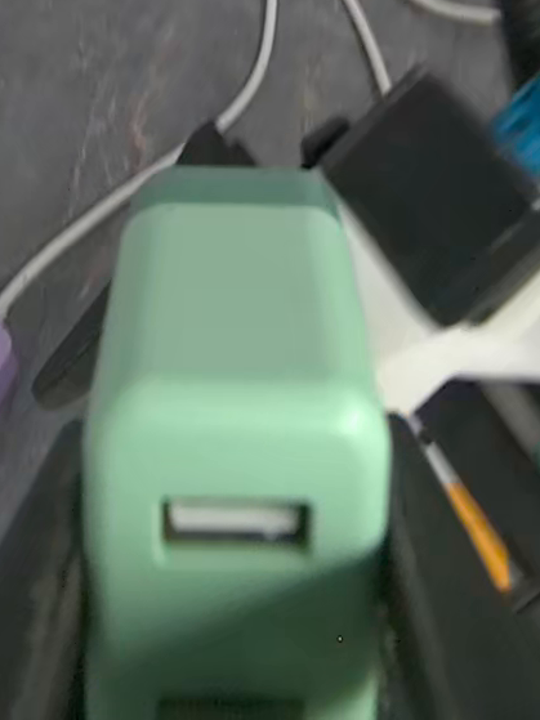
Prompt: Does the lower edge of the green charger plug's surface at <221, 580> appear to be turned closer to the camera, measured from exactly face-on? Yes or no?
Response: No.

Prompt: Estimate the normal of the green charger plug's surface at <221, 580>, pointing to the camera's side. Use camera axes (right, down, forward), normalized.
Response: (0.01, 0.55, -0.84)

